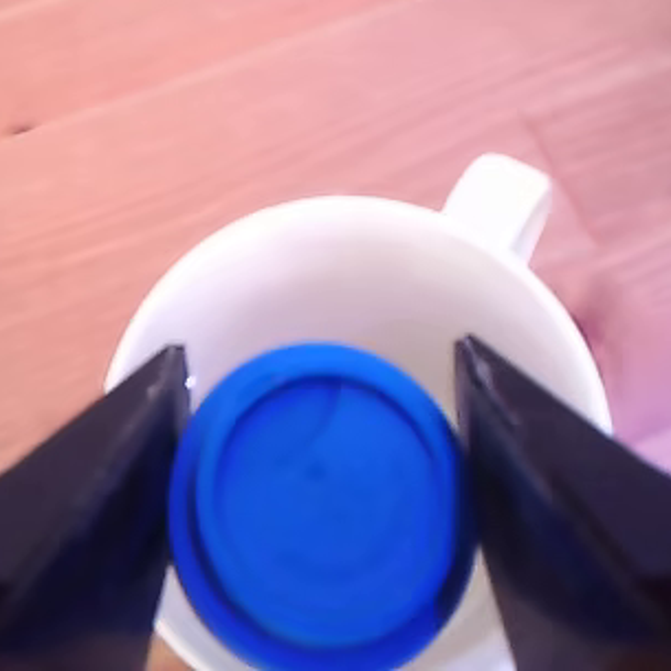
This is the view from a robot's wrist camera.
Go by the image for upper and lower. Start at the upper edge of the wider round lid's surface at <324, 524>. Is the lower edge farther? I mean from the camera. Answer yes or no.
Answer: No
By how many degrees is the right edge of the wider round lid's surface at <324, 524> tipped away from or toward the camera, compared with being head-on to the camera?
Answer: 7° away from the camera
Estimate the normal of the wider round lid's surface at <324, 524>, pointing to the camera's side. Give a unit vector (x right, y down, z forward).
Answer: [0.14, -0.36, -0.92]
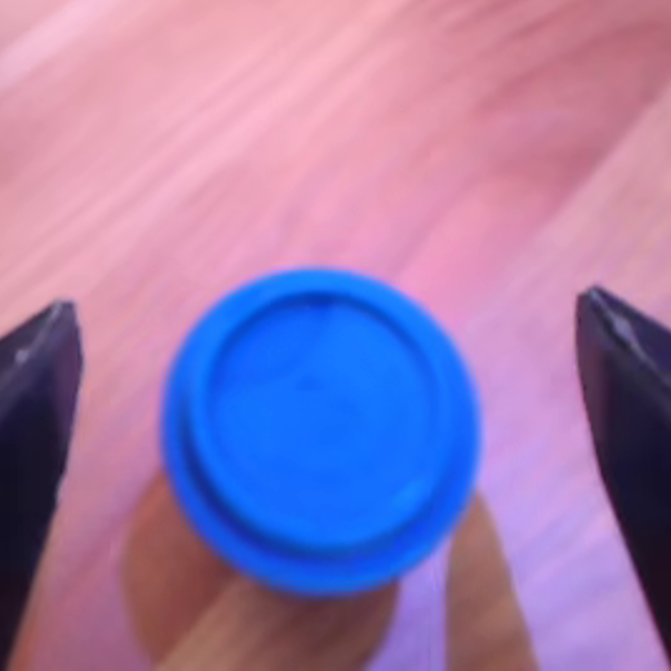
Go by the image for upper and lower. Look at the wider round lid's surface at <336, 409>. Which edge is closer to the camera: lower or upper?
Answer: The lower edge
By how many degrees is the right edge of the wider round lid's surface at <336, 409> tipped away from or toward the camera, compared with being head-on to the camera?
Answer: 3° away from the camera
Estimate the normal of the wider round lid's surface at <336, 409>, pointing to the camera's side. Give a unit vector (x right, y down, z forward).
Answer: [0.05, -0.41, -0.91]
